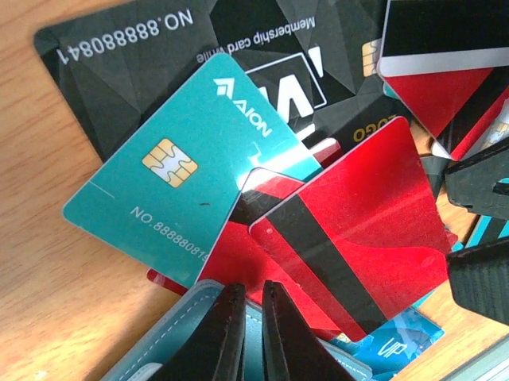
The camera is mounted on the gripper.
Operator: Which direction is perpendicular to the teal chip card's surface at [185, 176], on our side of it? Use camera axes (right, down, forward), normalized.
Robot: x=0.28, y=0.46, z=-0.84
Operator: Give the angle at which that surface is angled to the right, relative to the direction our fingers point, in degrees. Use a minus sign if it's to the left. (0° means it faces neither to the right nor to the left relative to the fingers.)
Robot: 17
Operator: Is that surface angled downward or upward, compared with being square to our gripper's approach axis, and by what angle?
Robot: Downward by 2°
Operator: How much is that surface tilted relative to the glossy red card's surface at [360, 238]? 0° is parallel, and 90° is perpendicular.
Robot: 2°
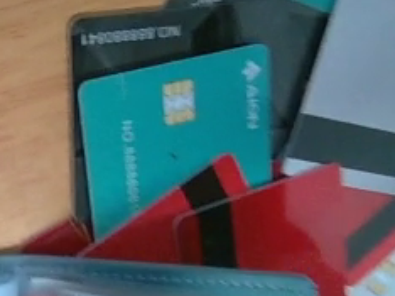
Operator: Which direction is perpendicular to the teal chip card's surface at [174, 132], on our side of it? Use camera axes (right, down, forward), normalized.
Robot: x=0.52, y=0.21, z=-0.83
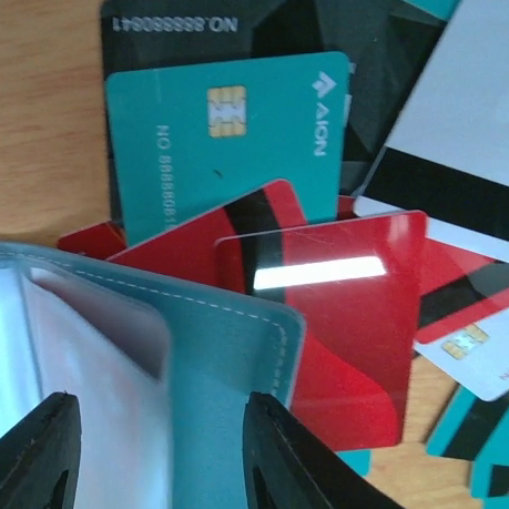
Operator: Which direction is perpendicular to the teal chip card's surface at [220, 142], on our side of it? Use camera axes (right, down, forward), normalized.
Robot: x=0.15, y=0.44, z=-0.89
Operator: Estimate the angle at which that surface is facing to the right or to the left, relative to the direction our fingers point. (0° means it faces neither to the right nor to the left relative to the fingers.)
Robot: To the left by 2°
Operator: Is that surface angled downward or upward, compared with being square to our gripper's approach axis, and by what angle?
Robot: Downward by 1°
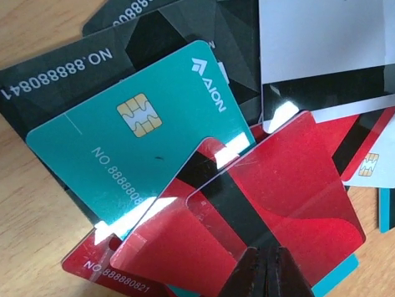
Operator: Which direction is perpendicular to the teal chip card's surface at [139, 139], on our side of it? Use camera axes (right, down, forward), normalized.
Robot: x=0.26, y=0.39, z=-0.88
